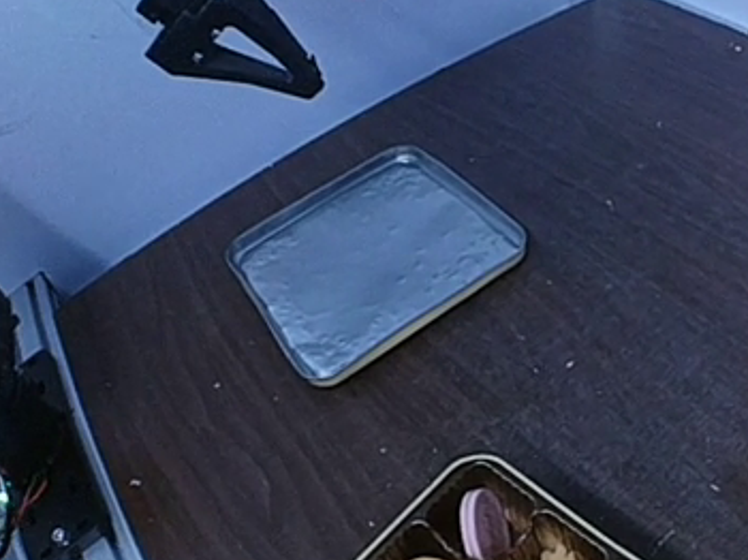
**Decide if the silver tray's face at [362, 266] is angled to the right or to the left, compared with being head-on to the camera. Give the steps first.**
Normal (right, down, forward): x=-0.28, y=-0.68, z=-0.68
Result: left

